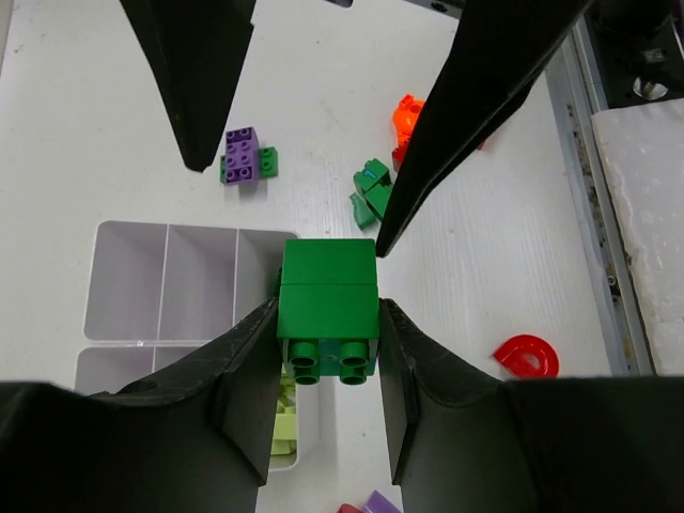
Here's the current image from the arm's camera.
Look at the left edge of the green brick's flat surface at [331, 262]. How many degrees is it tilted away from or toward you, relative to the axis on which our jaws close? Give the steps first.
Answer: Normal (right, down, forward): (0.01, -0.60, -0.80)
Line between the fingertips: (1.00, -0.01, -0.01)
Result: 1° toward me
